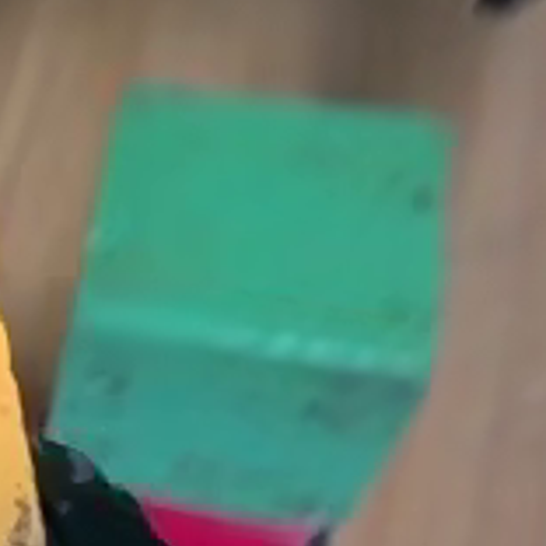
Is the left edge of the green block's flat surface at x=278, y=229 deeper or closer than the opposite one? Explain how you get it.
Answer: Normal (right, down, forward): [0.20, -0.61, -0.77]
Result: Closer
